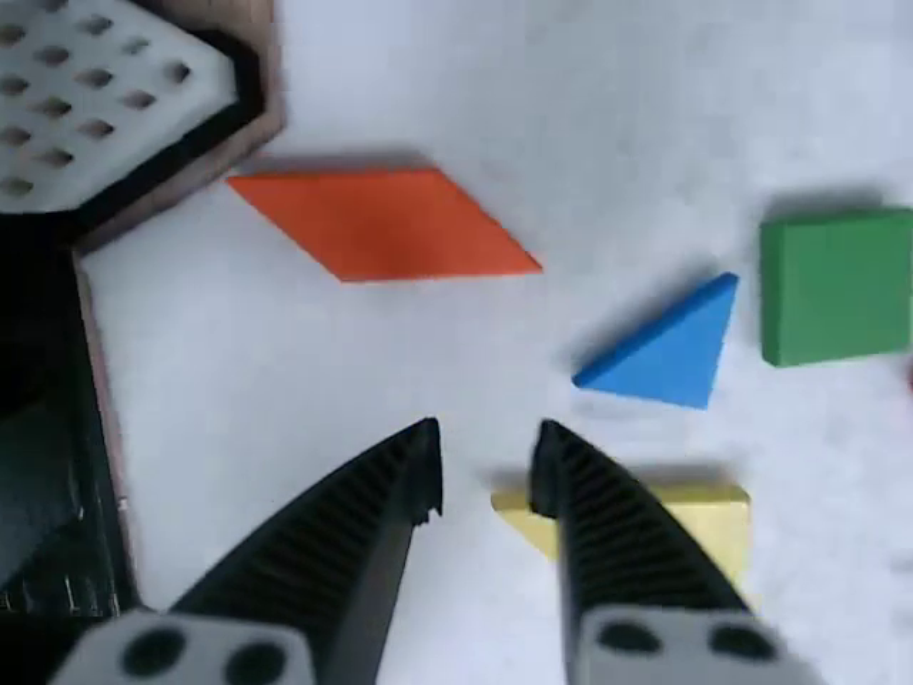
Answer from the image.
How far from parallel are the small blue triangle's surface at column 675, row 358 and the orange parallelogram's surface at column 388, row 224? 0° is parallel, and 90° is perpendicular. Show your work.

Normal (right, down, forward): [0.07, 0.30, -0.95]
Other normal: [0.06, 0.34, -0.94]
Result: 2 degrees

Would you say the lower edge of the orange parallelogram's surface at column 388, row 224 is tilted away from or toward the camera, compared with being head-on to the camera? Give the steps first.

Normal (right, down, forward): [0.06, 0.34, -0.94]
Result: Away

